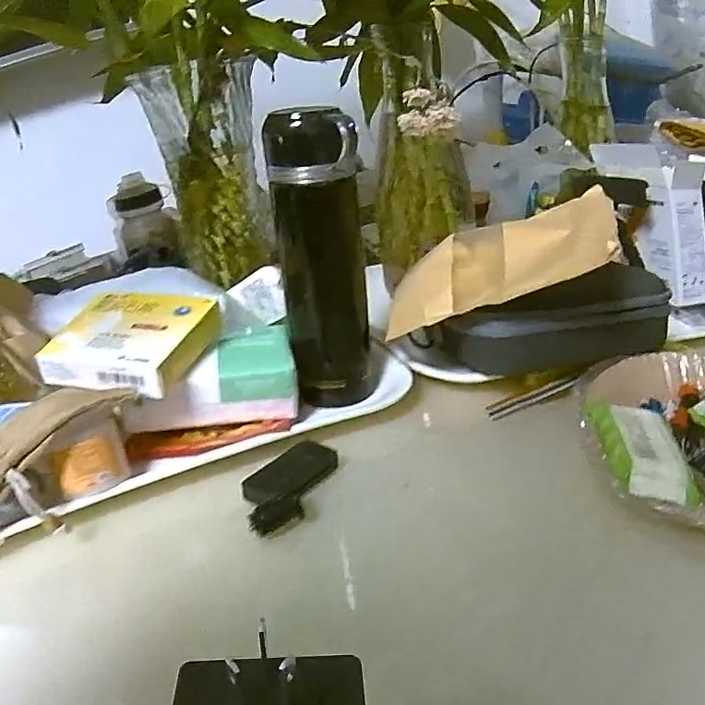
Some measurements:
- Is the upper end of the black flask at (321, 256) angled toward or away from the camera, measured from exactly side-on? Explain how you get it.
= Ends: upper (302, 107); lower (336, 408)
Axis, lower to upper (right, down, forward): (-0.06, -0.90, -0.43)
Result: Toward the camera.
